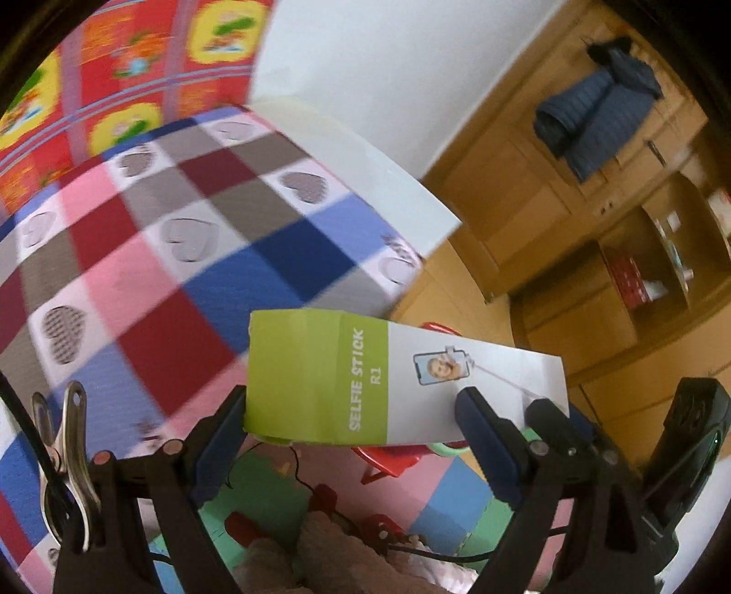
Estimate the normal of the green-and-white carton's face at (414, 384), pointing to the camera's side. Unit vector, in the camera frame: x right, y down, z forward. x=0.44, y=-0.47, z=-0.77
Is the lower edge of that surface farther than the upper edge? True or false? False.
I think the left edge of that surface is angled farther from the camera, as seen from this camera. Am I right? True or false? False.
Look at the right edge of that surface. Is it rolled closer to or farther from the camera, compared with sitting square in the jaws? Farther.
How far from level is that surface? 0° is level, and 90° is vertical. 2 deg.
